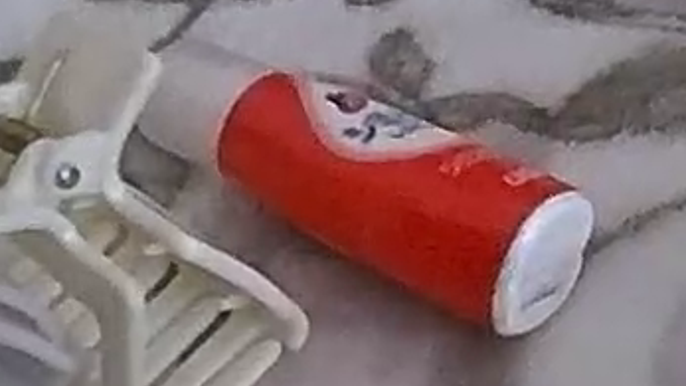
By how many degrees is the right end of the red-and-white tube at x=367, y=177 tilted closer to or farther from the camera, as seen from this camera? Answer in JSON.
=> {"direction": "closer", "degrees": 37}
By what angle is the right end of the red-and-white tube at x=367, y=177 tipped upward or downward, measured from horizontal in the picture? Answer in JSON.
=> {"direction": "down", "degrees": 24}
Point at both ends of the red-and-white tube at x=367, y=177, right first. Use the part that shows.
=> x=578, y=278 and x=153, y=84
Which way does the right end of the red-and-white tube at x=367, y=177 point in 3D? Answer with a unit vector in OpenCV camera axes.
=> [0.73, 0.35, -0.59]
